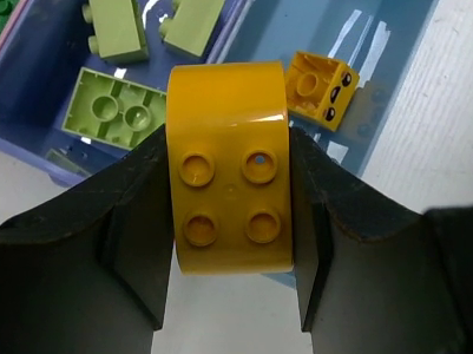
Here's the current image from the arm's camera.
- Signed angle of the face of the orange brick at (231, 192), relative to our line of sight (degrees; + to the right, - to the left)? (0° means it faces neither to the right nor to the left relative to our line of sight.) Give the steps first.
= Normal (right, down, forward): [-0.10, 0.29, -0.95]
Result: -6
